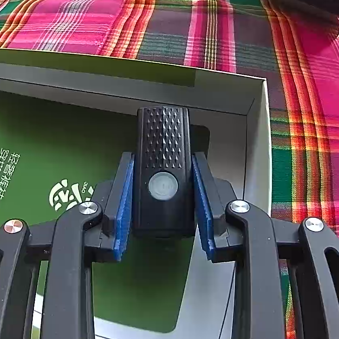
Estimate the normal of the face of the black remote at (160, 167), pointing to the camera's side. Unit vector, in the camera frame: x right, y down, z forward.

[0.02, -0.34, -0.94]

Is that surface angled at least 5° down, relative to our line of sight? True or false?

False.

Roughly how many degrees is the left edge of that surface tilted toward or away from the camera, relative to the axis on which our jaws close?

Away by 1°.

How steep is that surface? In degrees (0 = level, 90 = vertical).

1°.

